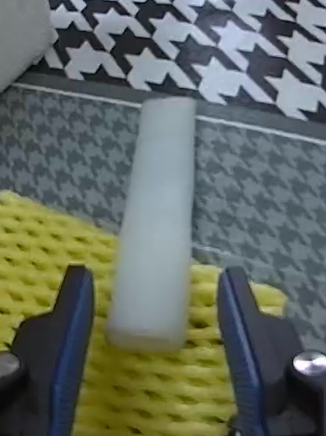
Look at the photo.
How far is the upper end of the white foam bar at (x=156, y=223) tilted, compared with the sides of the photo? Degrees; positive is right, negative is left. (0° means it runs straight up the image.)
5

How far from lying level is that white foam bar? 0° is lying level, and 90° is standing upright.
9 degrees

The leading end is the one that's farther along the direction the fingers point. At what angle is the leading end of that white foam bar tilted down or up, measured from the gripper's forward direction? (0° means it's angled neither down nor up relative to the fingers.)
Up by 27 degrees

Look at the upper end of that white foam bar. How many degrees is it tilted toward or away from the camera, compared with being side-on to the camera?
Away from the camera by 44 degrees

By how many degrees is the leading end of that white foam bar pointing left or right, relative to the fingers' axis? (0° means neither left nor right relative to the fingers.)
Right by 5 degrees

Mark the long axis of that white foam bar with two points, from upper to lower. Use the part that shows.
(x=168, y=95) and (x=145, y=351)

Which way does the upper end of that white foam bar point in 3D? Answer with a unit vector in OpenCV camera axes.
(0.06, -0.75, 0.66)

